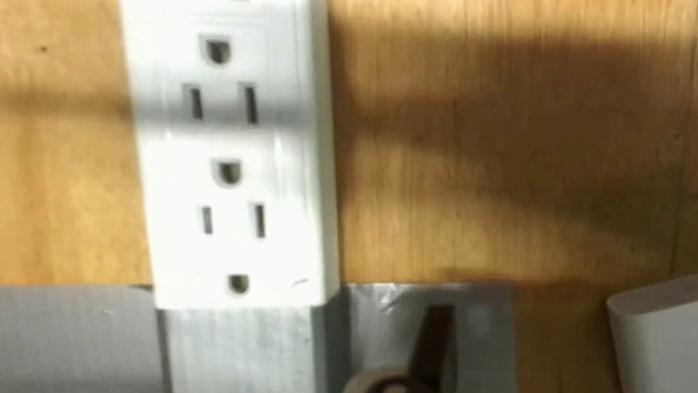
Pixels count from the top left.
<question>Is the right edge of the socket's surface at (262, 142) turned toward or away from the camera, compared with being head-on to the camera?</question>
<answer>toward the camera</answer>
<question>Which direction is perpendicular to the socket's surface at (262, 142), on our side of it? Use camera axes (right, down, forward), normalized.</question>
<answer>[-0.14, 0.04, -0.99]</answer>
